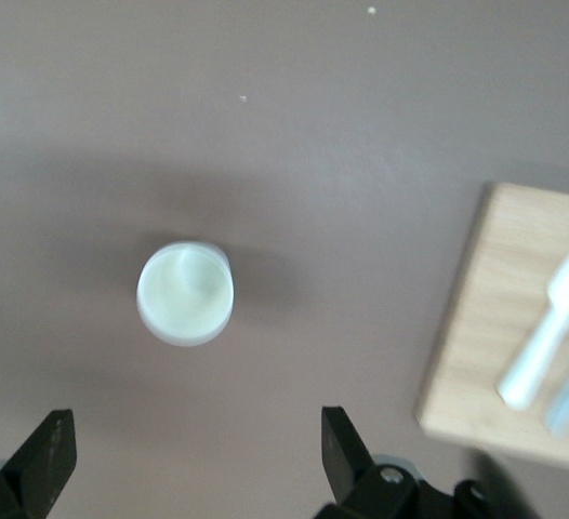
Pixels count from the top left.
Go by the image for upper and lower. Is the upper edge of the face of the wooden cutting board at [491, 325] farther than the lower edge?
No

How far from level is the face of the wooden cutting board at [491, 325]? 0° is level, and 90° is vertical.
1°

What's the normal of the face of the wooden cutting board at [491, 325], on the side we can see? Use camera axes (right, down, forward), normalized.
x=0.03, y=0.19, z=-0.98

